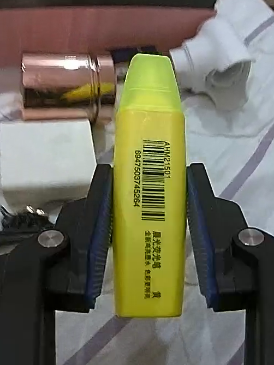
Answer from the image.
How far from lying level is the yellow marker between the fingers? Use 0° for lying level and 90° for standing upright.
11 degrees
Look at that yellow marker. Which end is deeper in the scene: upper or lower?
upper
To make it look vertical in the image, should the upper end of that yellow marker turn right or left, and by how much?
turn it 1 degree left
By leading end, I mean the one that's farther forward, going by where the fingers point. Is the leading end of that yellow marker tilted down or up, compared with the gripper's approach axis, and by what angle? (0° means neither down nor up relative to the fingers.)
41 degrees up
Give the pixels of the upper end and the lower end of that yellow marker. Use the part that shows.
150,54 and 145,317
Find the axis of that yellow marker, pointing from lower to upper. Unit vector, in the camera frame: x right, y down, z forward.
[0.03, -0.95, 0.30]
